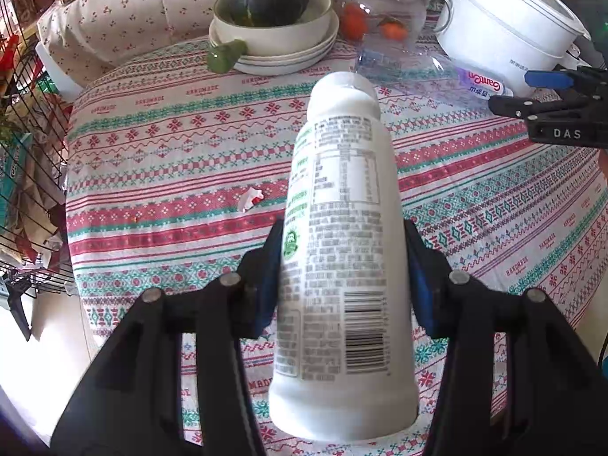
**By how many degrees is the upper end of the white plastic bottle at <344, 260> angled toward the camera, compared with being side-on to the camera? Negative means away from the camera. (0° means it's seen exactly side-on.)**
-25

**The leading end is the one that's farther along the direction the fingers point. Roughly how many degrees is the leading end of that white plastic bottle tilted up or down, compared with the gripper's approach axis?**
up by 38 degrees

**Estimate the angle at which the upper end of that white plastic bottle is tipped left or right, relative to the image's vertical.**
left by 2 degrees

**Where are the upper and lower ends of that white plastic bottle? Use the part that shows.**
<338, 71> and <351, 443>

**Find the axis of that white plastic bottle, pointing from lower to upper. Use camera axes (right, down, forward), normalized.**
(0.04, -0.93, 0.37)

